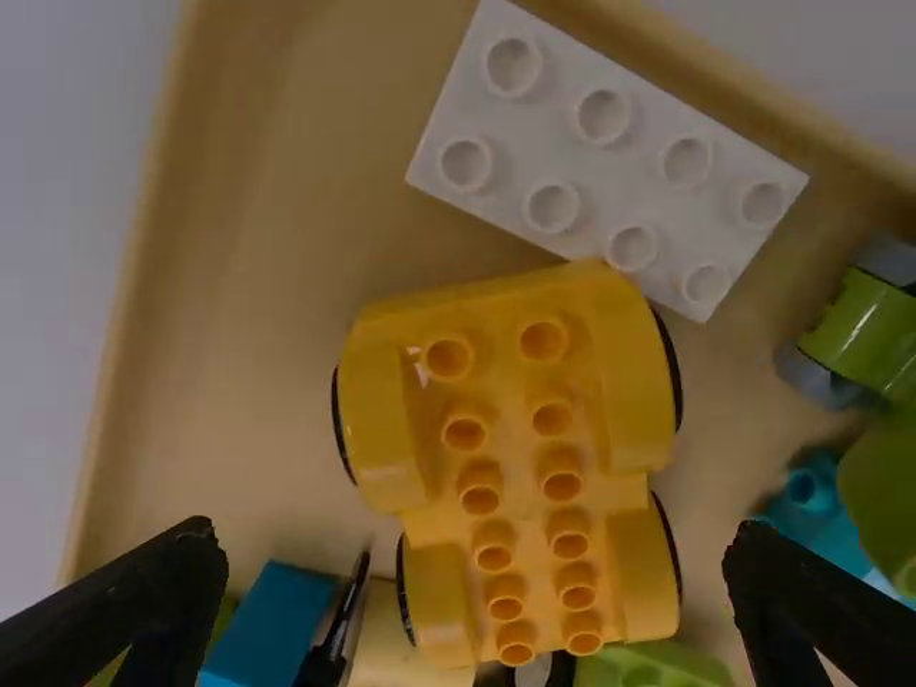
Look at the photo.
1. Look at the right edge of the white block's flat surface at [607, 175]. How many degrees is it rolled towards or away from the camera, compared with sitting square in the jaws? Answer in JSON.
{"direction": "away", "degrees": 2}
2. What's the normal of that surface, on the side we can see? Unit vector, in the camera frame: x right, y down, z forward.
x=0.01, y=0.39, z=-0.92
